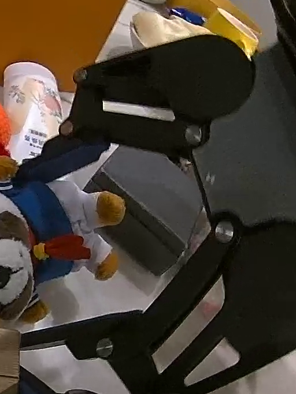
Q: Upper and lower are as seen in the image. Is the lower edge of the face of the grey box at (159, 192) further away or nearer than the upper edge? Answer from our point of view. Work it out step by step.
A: Normal (right, down, forward): (0.56, -0.62, -0.54)
Result: nearer
